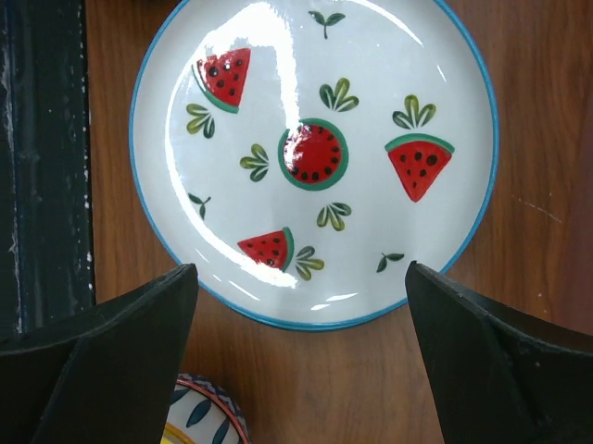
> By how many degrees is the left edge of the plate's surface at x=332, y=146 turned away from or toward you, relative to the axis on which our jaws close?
away from me by 11°
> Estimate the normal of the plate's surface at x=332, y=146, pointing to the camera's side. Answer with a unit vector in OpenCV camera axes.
(-0.21, 0.33, -0.92)
